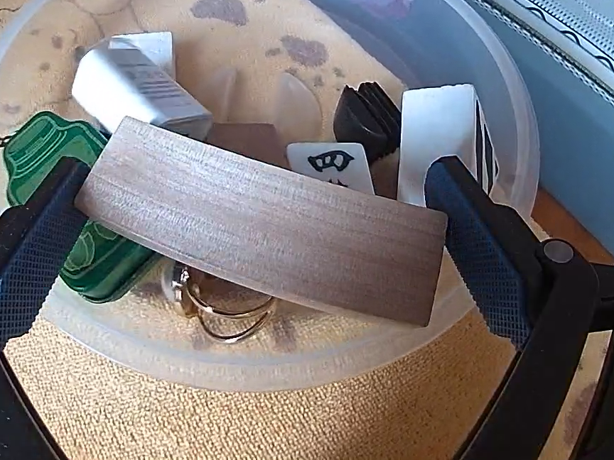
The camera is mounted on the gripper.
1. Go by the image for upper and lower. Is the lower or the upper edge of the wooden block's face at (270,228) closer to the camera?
lower
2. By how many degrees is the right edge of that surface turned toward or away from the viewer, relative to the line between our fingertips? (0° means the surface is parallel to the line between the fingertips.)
0°
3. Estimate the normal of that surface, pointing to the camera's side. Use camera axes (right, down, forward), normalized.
[0.09, -0.27, -0.96]
